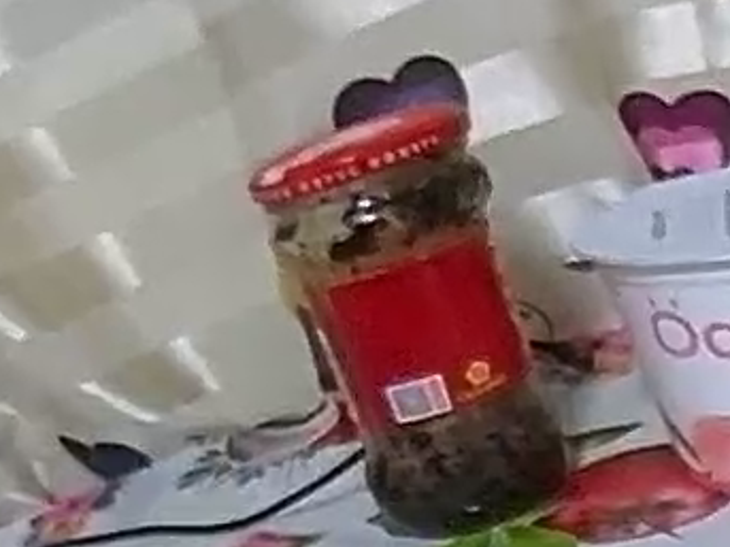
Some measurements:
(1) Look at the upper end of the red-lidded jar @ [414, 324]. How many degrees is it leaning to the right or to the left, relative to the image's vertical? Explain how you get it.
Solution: Ends: upper [353, 123]; lower [476, 529]
Result: left by 17°
